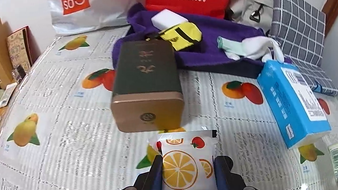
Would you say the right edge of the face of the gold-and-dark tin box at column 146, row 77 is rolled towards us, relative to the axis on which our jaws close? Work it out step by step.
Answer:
Normal (right, down, forward): x=0.06, y=-0.65, z=-0.76
Line between the fingertips: x=0.99, y=0.00, z=-0.11
Result: No.
